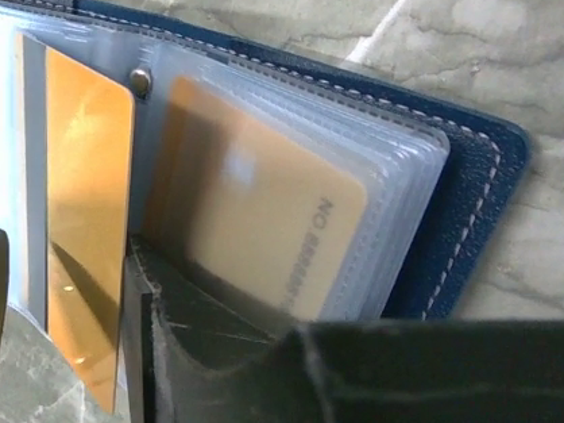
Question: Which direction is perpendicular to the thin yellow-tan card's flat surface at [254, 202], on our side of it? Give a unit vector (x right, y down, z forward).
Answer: x=-0.52, y=0.28, z=-0.80

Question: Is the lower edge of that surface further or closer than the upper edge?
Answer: Further.

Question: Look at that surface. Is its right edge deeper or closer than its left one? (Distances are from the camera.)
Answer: Closer.

